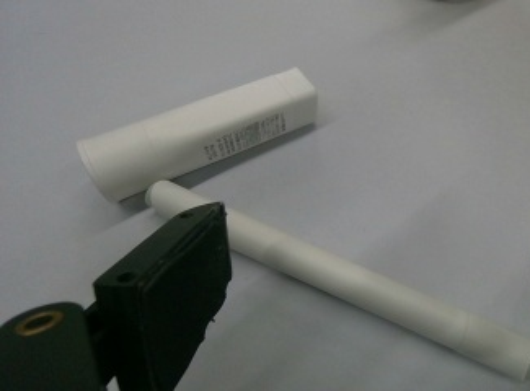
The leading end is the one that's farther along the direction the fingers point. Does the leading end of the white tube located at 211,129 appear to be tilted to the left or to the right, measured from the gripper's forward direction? right
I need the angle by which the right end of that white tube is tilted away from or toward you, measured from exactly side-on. away by 10°
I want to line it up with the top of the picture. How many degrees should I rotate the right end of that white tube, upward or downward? turn it down by 22°
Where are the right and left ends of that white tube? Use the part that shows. 314,88 and 91,177
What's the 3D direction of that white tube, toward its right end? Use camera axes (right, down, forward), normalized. x=0.87, y=-0.45, z=0.20
